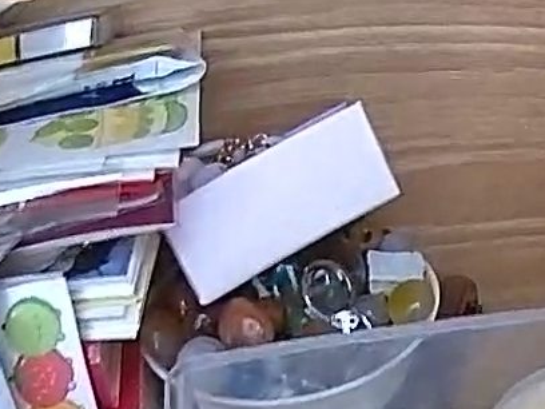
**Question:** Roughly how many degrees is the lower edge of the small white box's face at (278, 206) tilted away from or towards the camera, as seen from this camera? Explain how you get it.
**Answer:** Normal (right, down, forward): (-0.02, 0.17, -0.98)
Result: away from the camera by 10°

